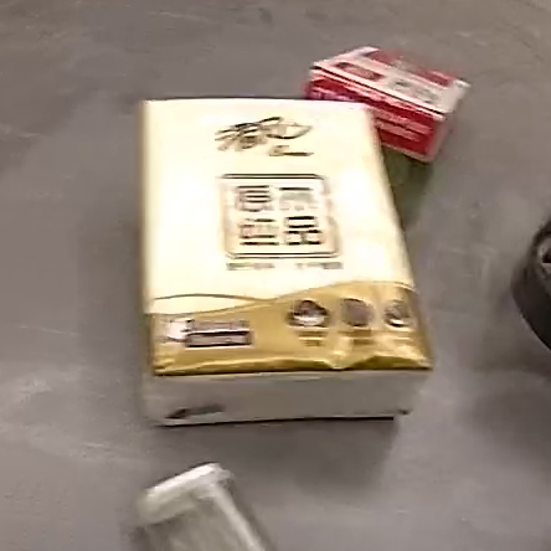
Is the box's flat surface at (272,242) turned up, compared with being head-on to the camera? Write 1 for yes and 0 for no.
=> 1
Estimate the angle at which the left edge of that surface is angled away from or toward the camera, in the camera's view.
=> toward by 9°
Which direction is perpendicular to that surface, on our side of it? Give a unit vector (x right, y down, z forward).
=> x=0.13, y=-0.59, z=-0.80
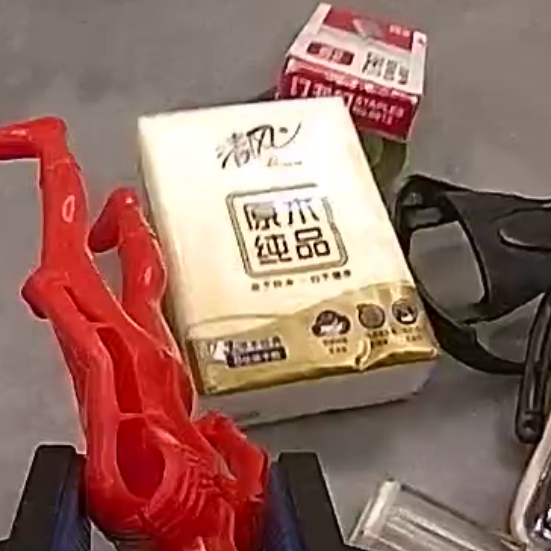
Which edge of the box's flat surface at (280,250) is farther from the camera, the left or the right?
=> right
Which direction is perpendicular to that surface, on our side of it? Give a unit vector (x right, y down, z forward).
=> x=0.17, y=-0.52, z=-0.84
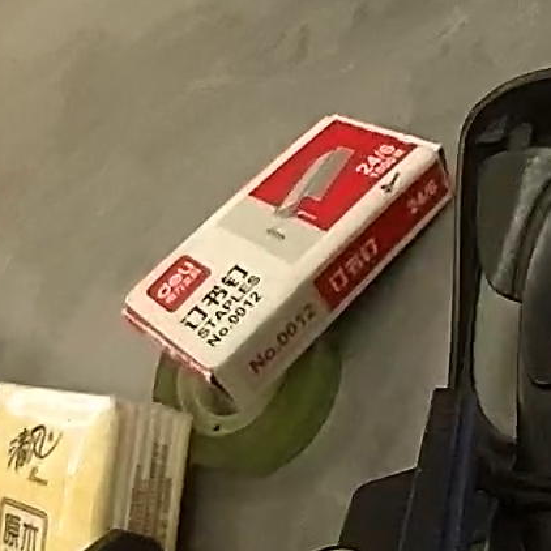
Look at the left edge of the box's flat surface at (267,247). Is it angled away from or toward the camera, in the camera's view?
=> away
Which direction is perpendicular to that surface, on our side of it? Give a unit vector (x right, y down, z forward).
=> x=-0.40, y=-0.64, z=-0.65
